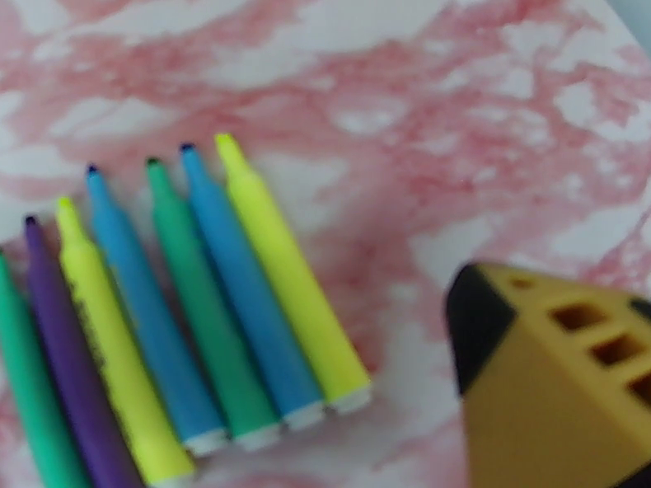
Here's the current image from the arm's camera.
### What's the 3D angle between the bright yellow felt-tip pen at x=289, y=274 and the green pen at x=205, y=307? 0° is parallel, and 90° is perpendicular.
1°

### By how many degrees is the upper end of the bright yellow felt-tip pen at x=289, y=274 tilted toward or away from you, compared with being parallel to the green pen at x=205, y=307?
0°

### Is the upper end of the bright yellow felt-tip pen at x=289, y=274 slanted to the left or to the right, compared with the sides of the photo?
Left

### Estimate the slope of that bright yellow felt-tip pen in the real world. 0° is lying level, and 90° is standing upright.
0°

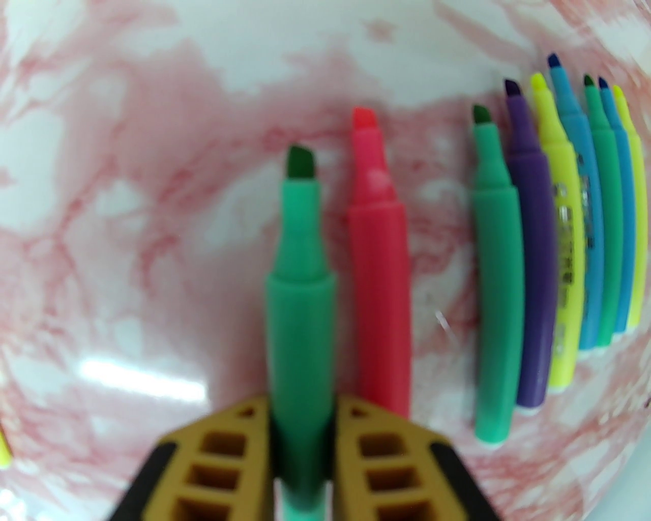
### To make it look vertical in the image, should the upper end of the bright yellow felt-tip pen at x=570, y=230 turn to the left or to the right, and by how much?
Turn it 5° right

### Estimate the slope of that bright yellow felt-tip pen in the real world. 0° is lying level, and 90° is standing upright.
3°

